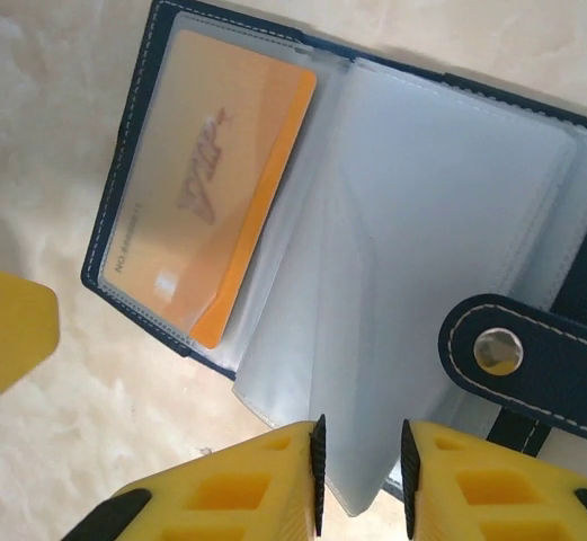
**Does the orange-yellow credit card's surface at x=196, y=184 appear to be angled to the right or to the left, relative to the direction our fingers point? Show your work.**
Normal (right, down, forward): x=-0.55, y=0.01, z=-0.84
Fingers: x=0.13, y=-0.43, z=0.90
Result: left

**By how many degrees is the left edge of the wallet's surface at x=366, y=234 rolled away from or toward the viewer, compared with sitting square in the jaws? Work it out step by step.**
Normal (right, down, forward): x=-0.57, y=-0.02, z=-0.82
Line between the fingertips: x=0.99, y=0.00, z=-0.15
Result: 27 deg away

